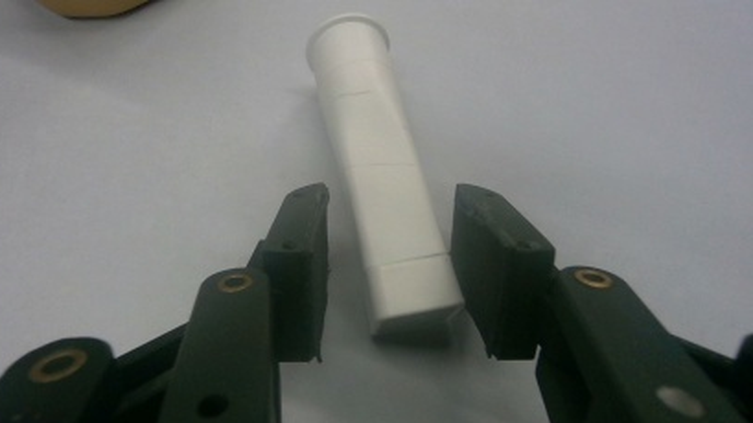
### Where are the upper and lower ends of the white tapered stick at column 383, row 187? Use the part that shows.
column 336, row 16 and column 427, row 349

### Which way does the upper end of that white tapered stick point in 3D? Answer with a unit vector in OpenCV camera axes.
(-0.23, -0.89, 0.40)

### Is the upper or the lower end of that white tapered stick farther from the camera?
The upper end.

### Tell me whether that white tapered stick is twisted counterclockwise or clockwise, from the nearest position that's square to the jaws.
Counterclockwise.

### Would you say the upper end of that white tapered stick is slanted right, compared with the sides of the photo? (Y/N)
N

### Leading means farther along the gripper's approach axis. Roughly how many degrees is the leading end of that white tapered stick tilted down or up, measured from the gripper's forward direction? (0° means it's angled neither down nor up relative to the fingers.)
49 degrees up.

